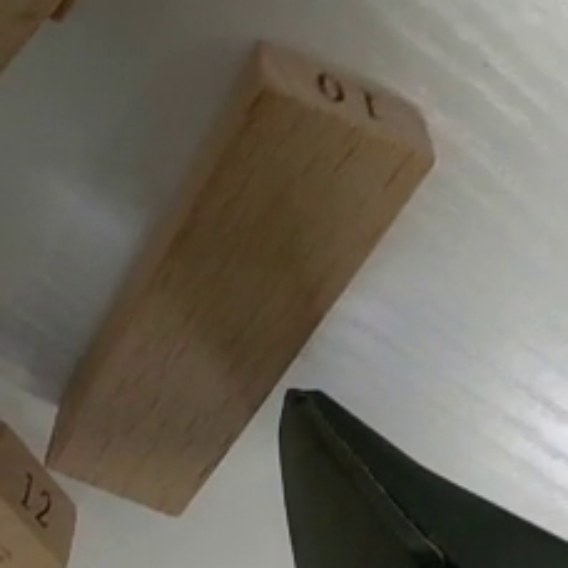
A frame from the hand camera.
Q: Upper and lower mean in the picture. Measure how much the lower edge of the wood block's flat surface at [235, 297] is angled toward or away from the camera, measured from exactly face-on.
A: Away from the camera by 37 deg
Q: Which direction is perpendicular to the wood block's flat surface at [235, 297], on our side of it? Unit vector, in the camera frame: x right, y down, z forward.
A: (0.05, 0.59, -0.80)
